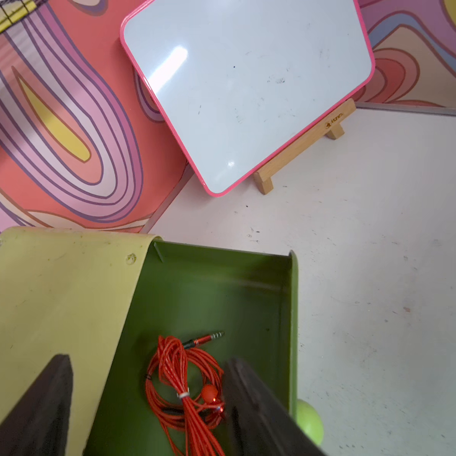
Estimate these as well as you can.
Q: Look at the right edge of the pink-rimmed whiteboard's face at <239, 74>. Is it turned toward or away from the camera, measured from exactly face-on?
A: away from the camera
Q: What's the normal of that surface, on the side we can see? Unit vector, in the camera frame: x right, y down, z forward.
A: (0.44, 0.22, -0.87)
